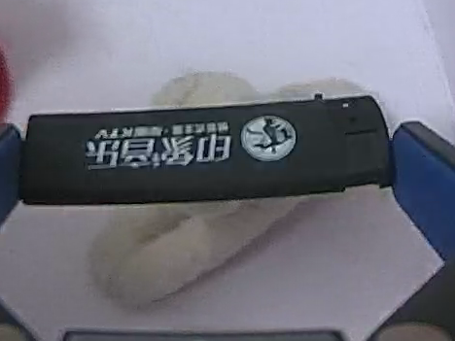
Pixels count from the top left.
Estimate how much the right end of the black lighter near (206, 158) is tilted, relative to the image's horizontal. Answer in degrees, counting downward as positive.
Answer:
-4
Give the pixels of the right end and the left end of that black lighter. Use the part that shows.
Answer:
(395, 141) and (17, 165)
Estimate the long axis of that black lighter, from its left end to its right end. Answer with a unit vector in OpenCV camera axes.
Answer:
[1.00, -0.07, 0.01]
